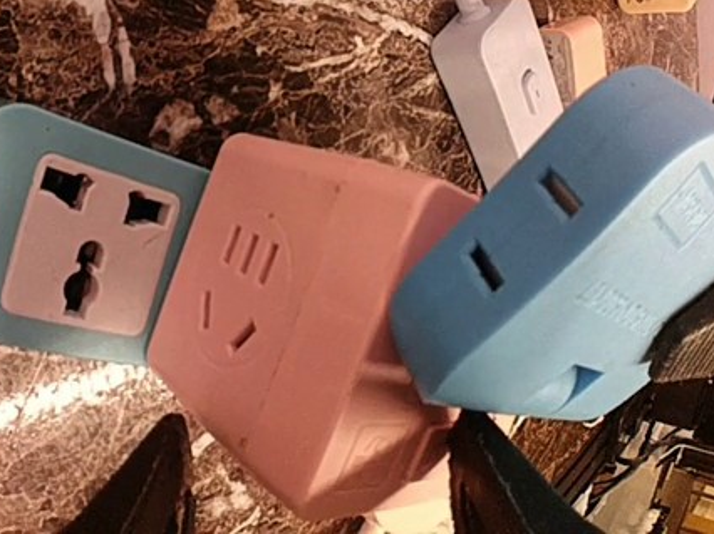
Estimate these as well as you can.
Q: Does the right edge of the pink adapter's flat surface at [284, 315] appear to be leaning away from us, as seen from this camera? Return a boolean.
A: false
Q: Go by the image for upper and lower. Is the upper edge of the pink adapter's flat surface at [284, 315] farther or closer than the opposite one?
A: farther
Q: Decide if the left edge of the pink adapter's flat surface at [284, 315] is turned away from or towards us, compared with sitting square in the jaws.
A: away from us
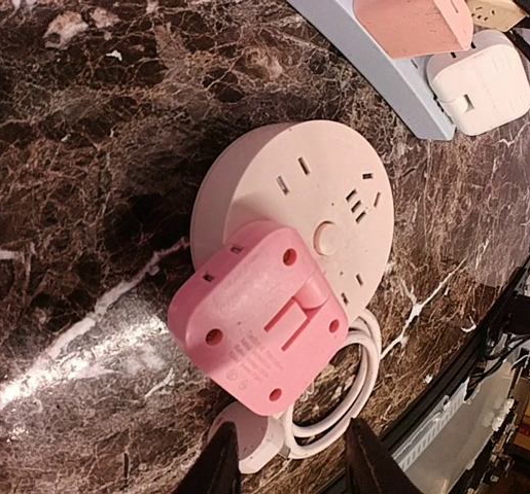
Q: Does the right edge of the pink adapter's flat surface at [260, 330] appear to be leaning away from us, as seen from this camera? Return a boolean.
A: true
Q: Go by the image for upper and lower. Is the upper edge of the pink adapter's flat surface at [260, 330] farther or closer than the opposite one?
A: closer
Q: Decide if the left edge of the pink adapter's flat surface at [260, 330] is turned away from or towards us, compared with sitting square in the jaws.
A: towards us
